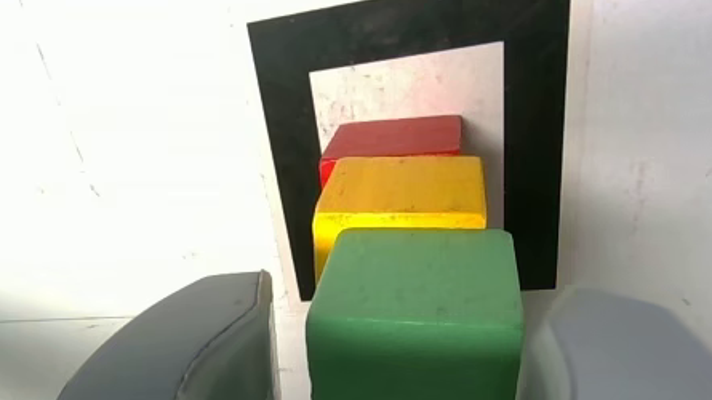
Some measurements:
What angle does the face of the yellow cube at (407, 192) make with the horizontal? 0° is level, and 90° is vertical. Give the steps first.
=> Normal (right, down, forward): [-0.05, -0.91, -0.40]
Up: [-0.12, 0.37, -0.92]
Result: 88°.
